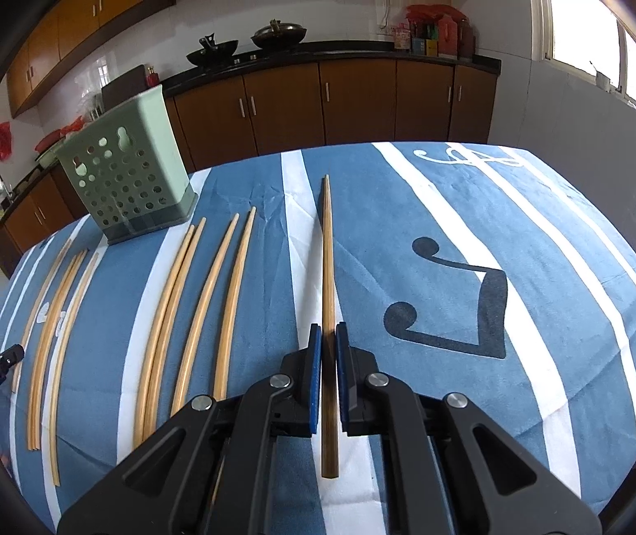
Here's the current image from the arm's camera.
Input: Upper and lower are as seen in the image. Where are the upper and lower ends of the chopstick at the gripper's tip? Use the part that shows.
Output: (x=326, y=175) and (x=331, y=479)
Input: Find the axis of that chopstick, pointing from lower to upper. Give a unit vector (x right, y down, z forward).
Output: (0.02, -0.72, 0.69)
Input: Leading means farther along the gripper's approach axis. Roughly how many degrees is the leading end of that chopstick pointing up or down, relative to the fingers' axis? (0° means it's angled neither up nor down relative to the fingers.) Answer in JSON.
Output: {"direction": "up", "degrees": 31}
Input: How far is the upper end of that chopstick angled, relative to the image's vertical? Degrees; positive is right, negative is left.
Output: -1
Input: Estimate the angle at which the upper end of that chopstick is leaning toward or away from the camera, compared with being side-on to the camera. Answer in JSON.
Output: {"direction": "away", "degrees": 46}
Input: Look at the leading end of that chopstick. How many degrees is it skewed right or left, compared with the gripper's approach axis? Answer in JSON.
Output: {"direction": "left", "degrees": 1}
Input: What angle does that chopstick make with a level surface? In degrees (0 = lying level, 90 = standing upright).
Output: 2°.
